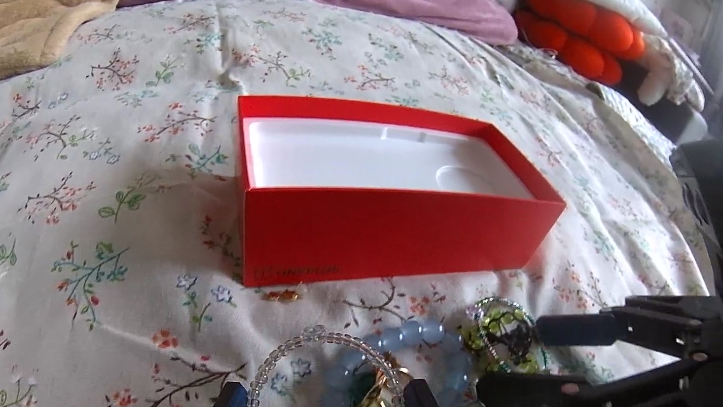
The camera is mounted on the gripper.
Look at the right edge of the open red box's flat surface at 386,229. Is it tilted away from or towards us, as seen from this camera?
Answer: Away
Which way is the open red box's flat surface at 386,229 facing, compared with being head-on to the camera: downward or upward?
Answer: Down
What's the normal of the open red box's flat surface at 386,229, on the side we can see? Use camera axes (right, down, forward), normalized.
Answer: (0.28, 0.62, -0.74)
